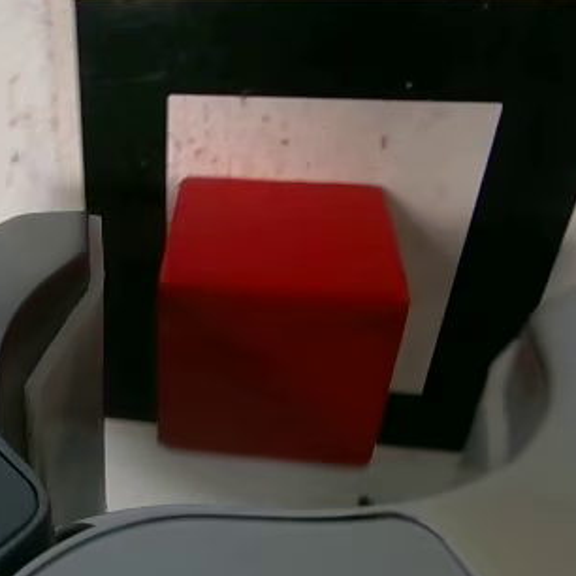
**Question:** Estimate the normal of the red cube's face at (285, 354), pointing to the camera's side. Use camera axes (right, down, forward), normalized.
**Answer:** [0.04, 0.42, -0.91]

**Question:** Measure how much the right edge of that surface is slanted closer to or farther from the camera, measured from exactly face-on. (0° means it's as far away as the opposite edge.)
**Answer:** 2° farther from the camera

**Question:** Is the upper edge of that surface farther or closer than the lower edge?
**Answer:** closer

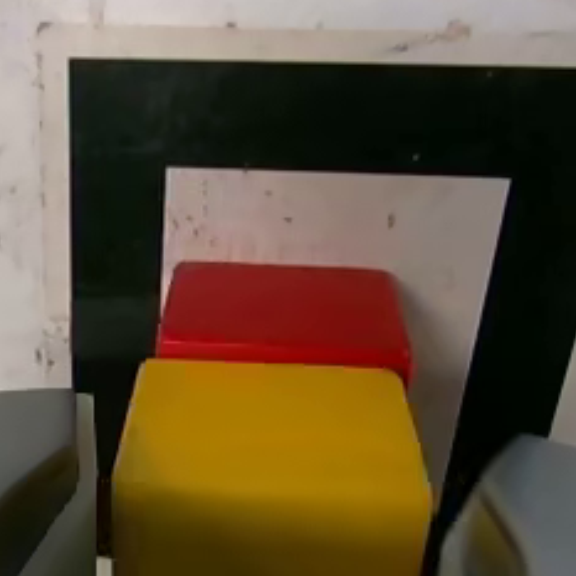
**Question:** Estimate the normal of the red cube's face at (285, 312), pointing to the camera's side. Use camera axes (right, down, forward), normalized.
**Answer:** [0.10, -0.94, -0.34]

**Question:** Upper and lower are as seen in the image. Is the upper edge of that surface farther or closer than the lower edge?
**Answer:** farther

